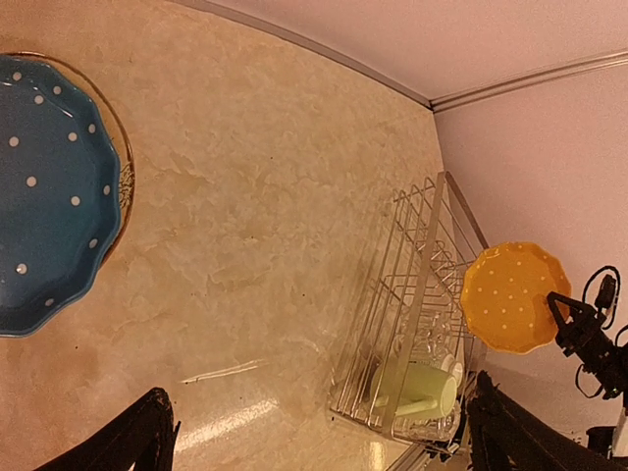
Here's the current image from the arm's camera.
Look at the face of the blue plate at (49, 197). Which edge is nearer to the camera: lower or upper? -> Lower.
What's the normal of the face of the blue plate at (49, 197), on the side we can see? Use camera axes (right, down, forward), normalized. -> [0.76, -0.17, -0.63]
